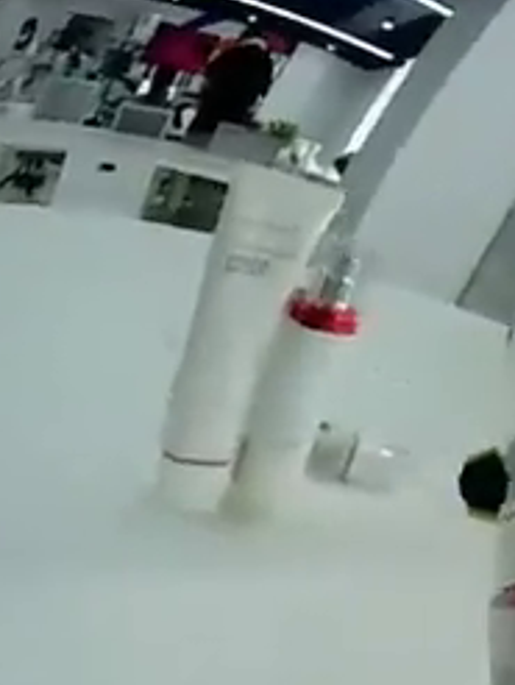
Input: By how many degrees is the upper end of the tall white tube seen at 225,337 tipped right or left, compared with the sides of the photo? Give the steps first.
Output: Ends: upper 290,175; lower 185,507
Result: 18 deg right
